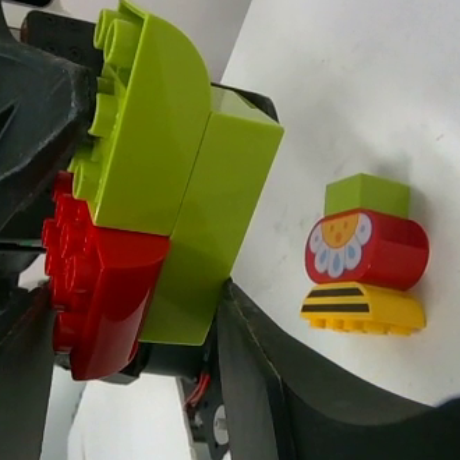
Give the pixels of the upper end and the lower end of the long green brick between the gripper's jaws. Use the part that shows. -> <253, 97> and <171, 350>
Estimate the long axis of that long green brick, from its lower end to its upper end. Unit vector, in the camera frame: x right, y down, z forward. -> (0.30, -0.89, -0.34)
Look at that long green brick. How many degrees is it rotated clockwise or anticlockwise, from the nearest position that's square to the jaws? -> Clockwise by 18 deg
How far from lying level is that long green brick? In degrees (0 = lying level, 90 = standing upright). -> 2 deg
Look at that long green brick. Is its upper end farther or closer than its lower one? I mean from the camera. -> Closer
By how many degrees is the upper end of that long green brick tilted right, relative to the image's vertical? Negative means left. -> 18
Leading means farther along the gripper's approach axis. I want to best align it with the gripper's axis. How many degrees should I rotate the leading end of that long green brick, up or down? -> Turn it down by 62 deg
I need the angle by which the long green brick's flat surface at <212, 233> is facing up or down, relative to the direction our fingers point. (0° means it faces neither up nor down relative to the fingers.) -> Up by 24 deg
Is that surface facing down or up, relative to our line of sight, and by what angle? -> Down by 27 deg
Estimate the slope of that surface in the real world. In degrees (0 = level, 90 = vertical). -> 89 deg
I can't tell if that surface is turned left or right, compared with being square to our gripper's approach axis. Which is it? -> Right
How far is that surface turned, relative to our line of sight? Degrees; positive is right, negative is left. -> 18
